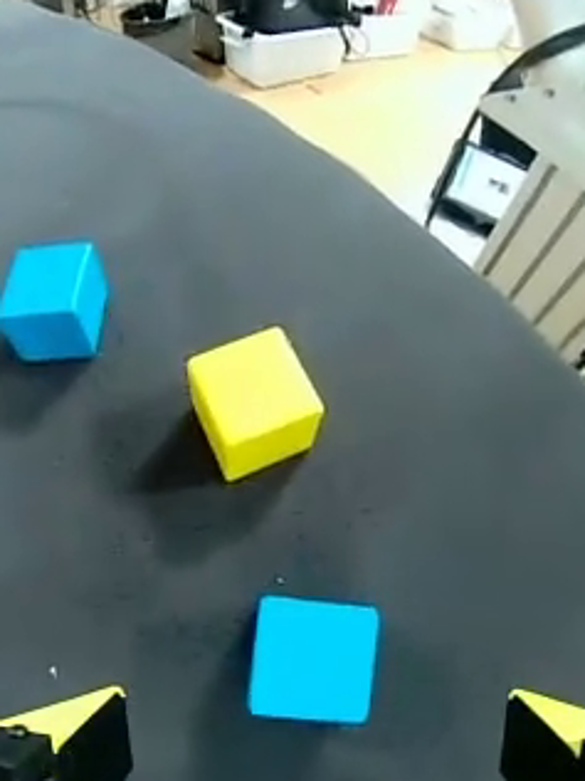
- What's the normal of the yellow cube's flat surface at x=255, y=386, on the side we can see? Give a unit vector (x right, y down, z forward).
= x=0.09, y=-0.46, z=-0.89
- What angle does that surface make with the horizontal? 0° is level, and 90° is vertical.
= 1°
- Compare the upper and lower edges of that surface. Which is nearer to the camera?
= The lower edge
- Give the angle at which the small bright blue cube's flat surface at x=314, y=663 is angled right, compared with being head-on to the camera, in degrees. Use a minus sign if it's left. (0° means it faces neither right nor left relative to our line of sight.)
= 7
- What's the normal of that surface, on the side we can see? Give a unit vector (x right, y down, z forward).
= x=0.08, y=-0.47, z=-0.88
